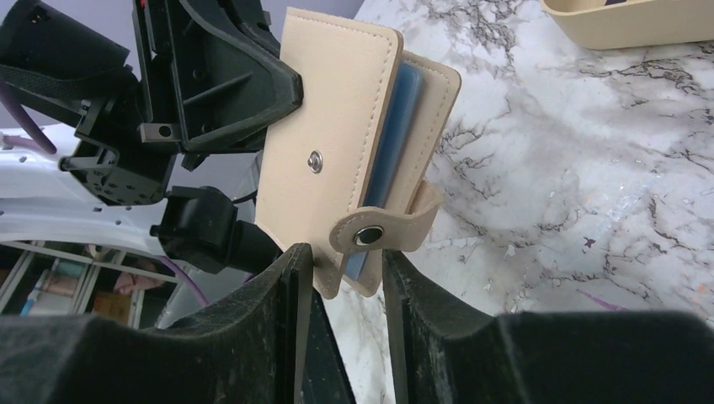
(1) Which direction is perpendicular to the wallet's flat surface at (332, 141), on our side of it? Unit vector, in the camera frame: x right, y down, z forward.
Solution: x=-0.75, y=0.09, z=-0.66
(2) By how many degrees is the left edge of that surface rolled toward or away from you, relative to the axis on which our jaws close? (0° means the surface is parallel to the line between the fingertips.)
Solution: 48° away
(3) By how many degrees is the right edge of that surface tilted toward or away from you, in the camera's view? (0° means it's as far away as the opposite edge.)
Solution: 52° toward
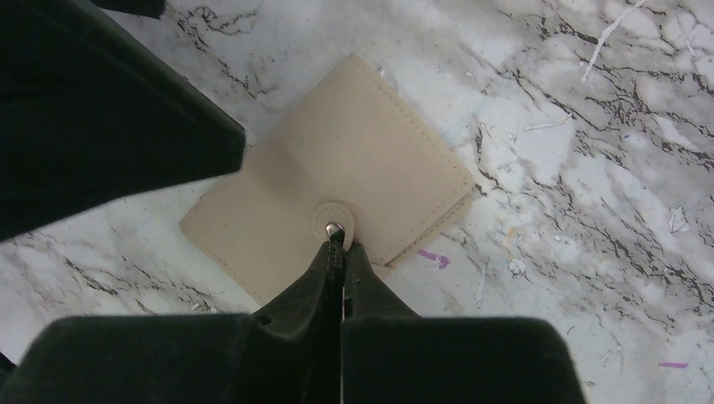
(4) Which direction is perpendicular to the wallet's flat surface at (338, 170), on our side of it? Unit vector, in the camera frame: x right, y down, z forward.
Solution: x=-0.11, y=0.13, z=-0.99
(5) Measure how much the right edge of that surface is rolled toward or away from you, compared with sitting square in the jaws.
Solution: 5° toward
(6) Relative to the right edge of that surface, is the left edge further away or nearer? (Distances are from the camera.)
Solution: Further away
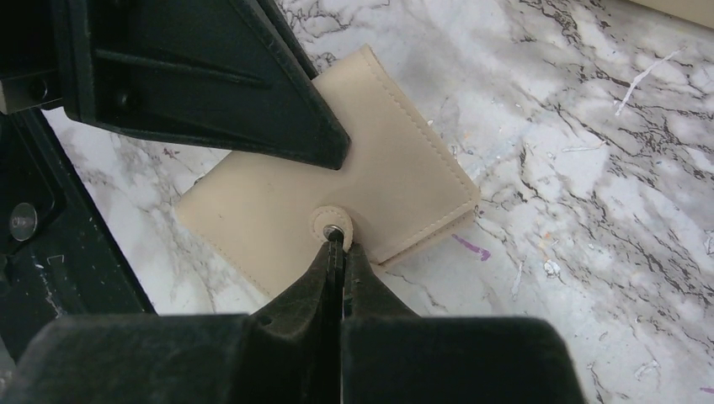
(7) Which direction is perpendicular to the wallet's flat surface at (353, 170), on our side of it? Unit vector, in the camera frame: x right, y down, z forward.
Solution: x=-0.07, y=0.43, z=-0.90
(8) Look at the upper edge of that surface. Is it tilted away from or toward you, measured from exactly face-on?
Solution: Toward
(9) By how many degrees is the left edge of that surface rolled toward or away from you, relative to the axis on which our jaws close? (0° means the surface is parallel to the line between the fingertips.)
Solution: 4° away
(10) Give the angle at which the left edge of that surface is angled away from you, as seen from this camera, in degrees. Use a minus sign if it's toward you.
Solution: 5
